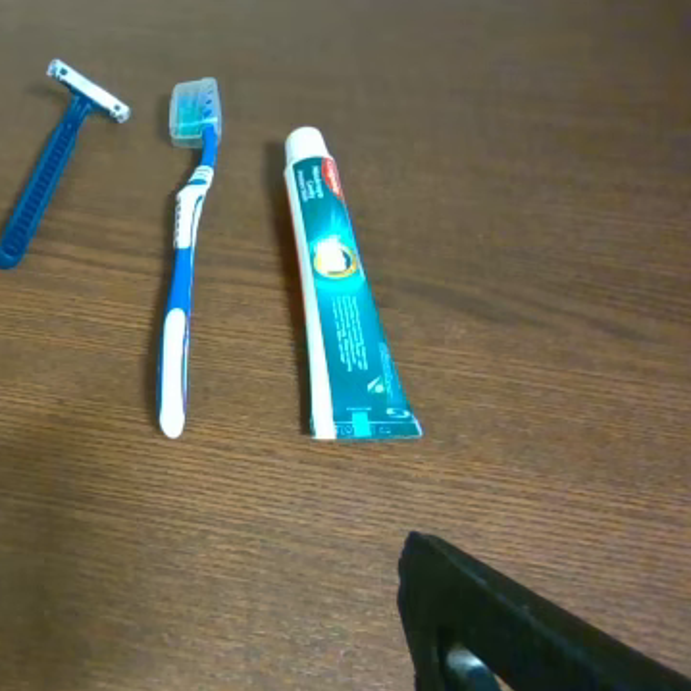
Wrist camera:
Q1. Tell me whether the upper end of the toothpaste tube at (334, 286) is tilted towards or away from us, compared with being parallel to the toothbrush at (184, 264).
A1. towards

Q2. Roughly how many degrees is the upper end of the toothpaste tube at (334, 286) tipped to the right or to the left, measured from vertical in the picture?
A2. left by 13 degrees

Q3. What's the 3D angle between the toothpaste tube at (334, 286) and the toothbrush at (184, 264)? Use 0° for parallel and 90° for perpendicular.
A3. 11 degrees

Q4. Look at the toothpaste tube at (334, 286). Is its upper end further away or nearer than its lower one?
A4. further away

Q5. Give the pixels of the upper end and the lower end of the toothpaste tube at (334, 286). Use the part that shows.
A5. (298, 128) and (369, 443)

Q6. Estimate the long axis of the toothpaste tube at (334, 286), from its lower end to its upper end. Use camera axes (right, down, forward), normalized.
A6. (-0.18, -0.88, 0.44)

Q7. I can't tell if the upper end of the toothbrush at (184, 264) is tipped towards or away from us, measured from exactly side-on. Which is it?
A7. away

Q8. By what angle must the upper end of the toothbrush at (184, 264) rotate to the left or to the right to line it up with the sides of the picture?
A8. turn it left by 6 degrees

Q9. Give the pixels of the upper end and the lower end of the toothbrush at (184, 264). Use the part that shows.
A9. (205, 77) and (165, 437)

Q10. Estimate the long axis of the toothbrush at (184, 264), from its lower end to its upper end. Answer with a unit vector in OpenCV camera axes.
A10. (-0.05, -0.81, 0.58)

